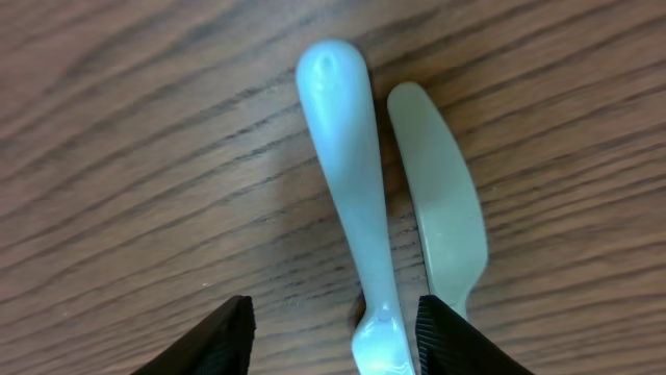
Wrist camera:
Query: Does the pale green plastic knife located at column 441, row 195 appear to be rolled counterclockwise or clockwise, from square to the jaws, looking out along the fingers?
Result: Counterclockwise
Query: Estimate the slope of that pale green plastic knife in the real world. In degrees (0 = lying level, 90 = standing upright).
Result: 1°
